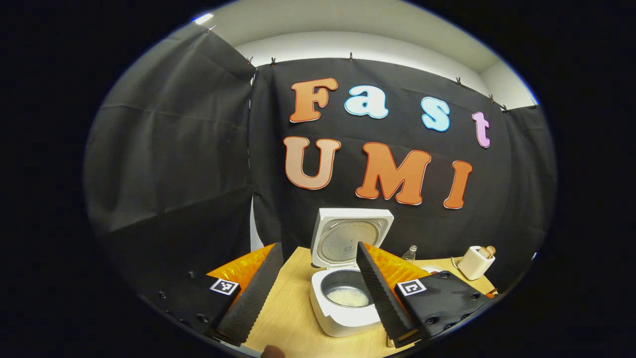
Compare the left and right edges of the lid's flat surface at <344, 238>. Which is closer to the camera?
left
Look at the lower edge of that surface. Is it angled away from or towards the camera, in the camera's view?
away
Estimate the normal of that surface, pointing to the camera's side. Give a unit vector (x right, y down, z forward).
(0.24, 0.26, -0.93)
